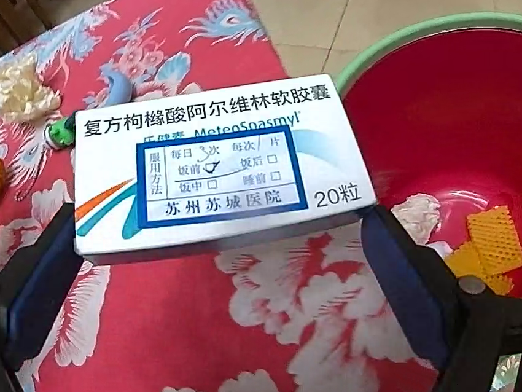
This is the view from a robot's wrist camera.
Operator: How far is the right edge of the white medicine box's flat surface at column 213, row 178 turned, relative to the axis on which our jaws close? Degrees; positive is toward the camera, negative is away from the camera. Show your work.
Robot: Normal (right, down, forward): x=0.07, y=-0.33, z=-0.94
Line between the fingertips: x=1.00, y=-0.01, z=0.09
Result: 1
